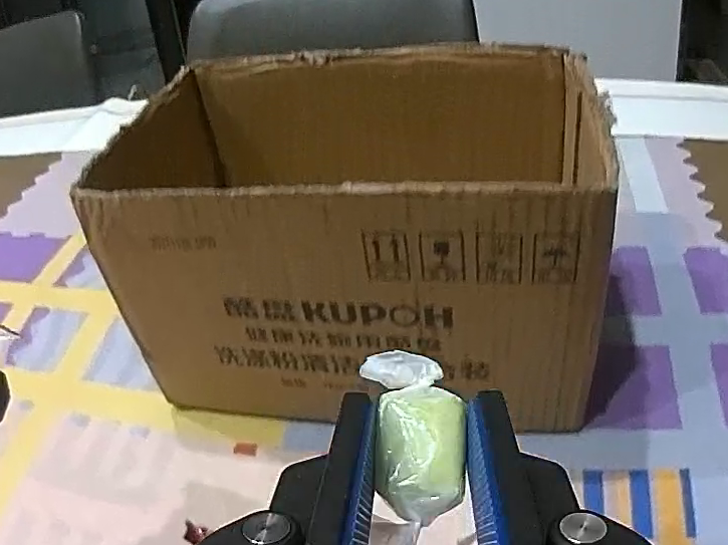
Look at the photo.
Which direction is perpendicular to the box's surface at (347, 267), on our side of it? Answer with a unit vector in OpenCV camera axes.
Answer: [-0.19, 0.66, -0.73]
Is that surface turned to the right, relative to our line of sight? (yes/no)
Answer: no
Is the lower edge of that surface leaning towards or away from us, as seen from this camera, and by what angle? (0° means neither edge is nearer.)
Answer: away from us by 42°
